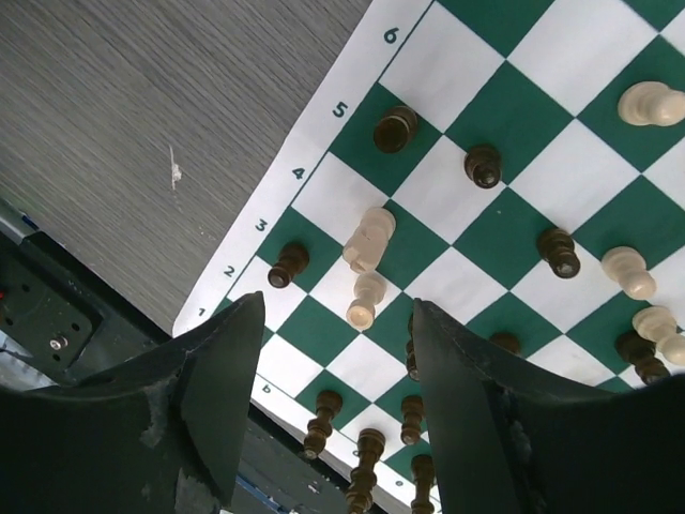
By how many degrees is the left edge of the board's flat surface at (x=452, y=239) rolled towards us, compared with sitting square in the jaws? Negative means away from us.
-13
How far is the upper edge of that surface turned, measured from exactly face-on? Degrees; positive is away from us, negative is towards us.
-23
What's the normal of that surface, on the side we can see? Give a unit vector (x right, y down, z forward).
[-0.23, 0.42, -0.88]
